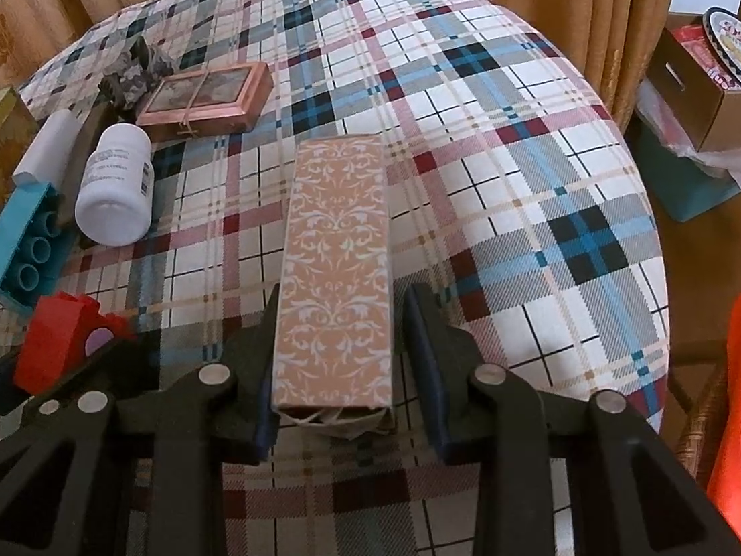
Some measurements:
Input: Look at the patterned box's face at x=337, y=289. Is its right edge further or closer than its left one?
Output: Closer.
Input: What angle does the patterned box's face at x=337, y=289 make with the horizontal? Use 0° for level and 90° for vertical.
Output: 8 deg.
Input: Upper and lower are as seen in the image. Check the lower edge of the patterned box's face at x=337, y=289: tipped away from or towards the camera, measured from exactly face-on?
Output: Towards.
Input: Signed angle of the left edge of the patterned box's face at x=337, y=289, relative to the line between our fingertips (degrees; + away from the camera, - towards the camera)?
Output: 7
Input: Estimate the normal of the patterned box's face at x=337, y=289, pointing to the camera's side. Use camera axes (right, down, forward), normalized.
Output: (-0.07, -0.47, -0.88)
